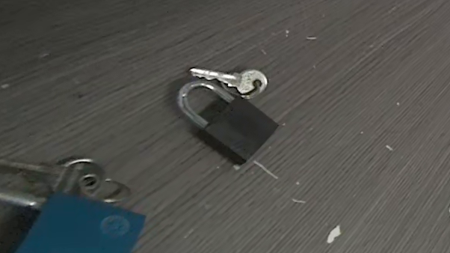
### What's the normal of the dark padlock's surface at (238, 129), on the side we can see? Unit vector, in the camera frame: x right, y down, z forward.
(0.43, -0.39, -0.81)

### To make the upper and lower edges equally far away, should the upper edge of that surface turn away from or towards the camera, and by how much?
turn it 26° towards the camera

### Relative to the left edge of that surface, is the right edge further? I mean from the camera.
yes

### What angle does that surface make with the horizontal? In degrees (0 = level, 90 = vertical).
2°

